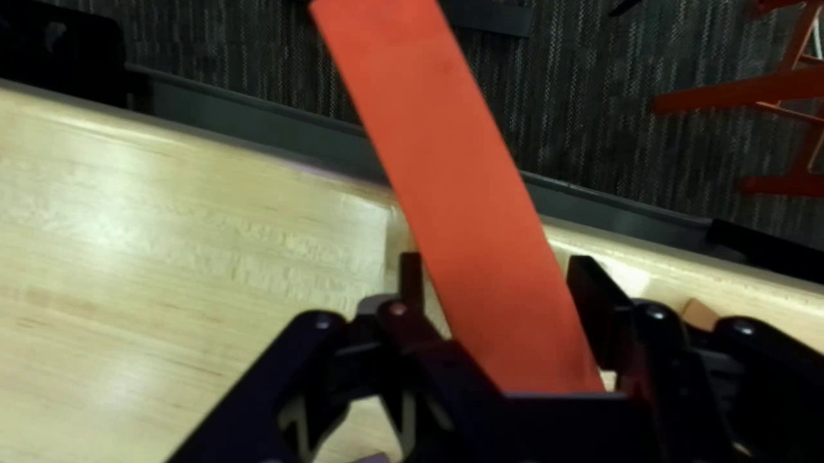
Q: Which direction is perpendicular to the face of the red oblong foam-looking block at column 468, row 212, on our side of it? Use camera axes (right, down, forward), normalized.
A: [0.01, -0.05, -1.00]
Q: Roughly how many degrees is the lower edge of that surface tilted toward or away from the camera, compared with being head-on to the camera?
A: toward the camera by 5°
